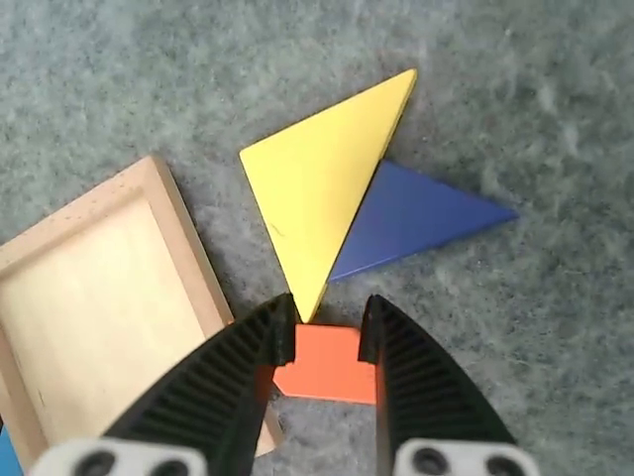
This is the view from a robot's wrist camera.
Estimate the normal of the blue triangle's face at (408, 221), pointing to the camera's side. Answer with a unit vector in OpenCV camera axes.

x=-0.31, y=0.02, z=-0.95

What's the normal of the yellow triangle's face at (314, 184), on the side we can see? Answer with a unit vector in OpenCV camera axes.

x=-0.27, y=0.06, z=-0.96

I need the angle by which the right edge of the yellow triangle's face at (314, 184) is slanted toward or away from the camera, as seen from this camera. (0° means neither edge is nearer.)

Toward by 16 degrees

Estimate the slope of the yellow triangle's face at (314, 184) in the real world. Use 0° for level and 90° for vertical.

1 degree

